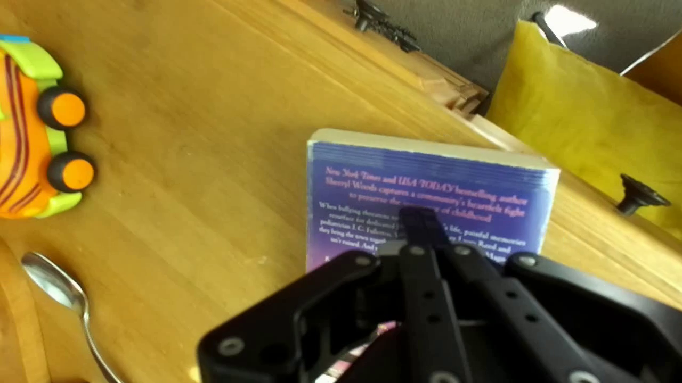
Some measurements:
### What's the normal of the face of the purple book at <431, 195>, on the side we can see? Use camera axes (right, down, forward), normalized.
(-0.29, 0.30, -0.91)

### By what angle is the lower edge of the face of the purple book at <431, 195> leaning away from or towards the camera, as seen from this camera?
away by 18°

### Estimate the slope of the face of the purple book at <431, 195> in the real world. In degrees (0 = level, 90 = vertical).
5°

